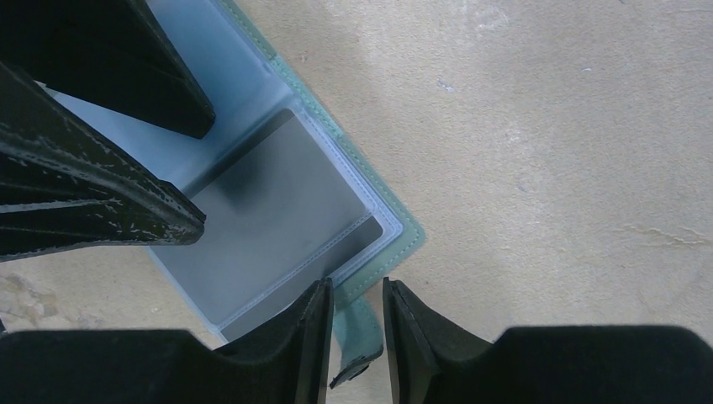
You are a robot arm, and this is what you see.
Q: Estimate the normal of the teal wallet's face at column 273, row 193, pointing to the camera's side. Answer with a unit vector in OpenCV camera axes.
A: x=-0.03, y=0.10, z=-0.99
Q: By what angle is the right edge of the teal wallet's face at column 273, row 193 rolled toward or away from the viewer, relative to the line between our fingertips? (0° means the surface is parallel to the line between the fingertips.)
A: Toward the viewer by 2 deg
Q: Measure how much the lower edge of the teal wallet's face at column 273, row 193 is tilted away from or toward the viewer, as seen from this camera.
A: Away from the viewer by 4 deg
